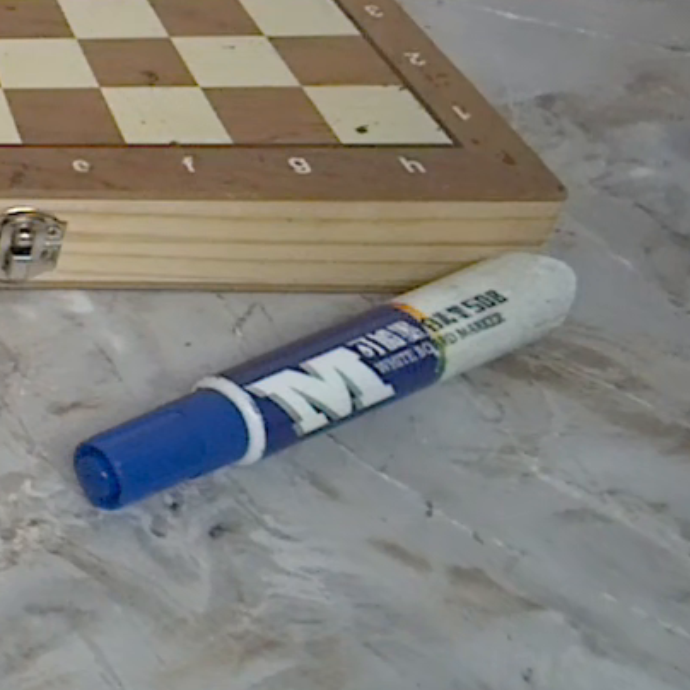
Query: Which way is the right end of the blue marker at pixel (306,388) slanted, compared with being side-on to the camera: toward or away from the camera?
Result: Away from the camera
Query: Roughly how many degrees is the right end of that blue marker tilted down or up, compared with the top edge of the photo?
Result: Up by 23°
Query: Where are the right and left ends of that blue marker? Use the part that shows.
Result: (572,273) and (82,485)
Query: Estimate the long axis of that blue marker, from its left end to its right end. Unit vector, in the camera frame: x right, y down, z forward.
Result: (0.66, -0.34, 0.67)
